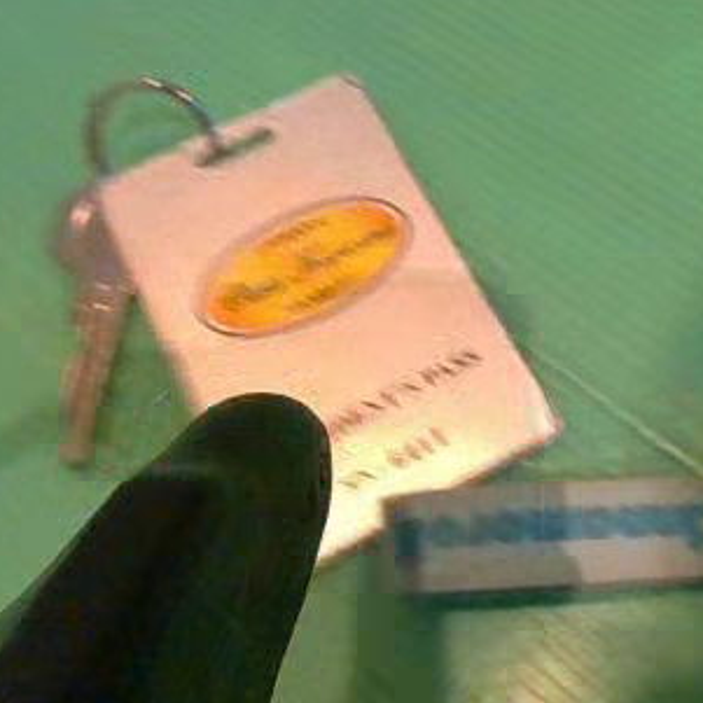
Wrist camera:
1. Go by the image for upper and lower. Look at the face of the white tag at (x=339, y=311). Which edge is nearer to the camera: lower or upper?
Lower
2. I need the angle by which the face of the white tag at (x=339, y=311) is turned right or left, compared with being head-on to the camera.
Left by 16 degrees
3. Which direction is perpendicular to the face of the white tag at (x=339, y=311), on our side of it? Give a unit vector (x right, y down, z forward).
[-0.24, -0.40, -0.88]
